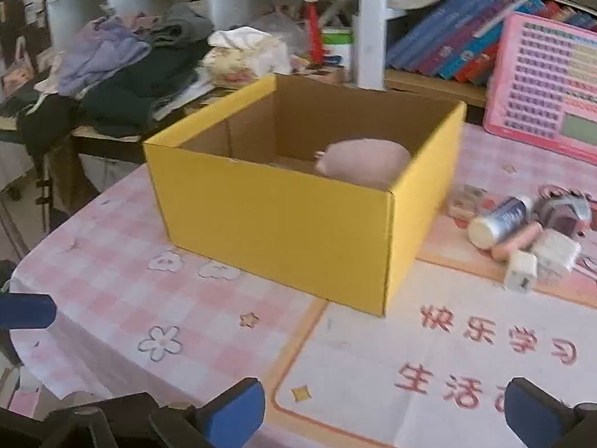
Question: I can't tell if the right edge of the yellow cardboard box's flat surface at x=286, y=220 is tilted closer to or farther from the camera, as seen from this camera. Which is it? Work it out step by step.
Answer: Normal (right, down, forward): [-0.50, 0.55, -0.67]
Result: Closer to the camera.

